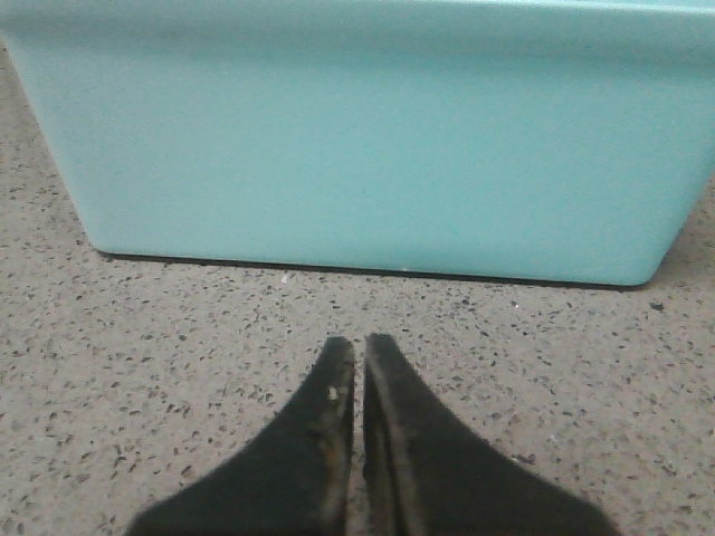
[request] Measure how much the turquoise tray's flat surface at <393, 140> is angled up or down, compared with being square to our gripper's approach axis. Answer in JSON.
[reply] {"direction": "down", "degrees": 21}
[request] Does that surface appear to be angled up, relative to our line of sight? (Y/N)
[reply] N
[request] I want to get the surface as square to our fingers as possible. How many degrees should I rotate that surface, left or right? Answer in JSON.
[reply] {"turn": "right", "degrees": 4}
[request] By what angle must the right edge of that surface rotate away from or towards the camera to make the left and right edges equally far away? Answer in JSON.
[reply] {"turn": "away", "degrees": 1}
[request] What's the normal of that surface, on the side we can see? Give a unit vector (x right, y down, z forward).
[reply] (-0.07, 0.69, -0.72)
